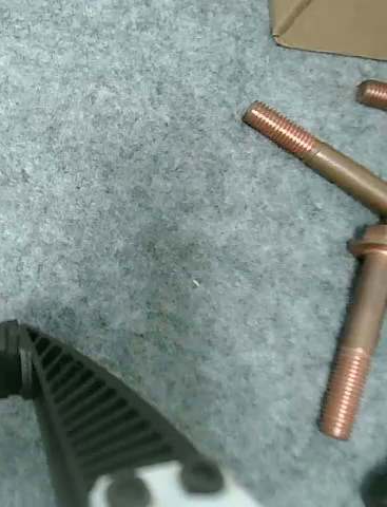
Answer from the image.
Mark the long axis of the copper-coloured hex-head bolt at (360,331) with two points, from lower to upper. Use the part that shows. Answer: (335,438) and (383,224)
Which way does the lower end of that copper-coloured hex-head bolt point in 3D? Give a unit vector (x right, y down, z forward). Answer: [-0.28, 0.90, -0.33]
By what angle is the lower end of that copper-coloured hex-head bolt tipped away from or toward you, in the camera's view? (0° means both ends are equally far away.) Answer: 16 degrees toward
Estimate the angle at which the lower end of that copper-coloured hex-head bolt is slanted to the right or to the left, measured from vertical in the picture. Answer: 13 degrees left
